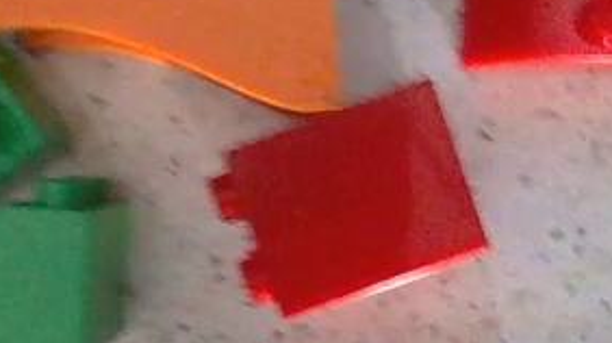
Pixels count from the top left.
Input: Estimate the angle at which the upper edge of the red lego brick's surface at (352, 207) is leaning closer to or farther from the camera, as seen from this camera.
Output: 1 degree farther
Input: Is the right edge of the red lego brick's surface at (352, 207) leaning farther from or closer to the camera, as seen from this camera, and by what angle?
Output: 4 degrees closer
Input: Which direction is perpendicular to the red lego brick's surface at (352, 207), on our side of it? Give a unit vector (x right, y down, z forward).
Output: (-0.13, -0.06, -0.99)
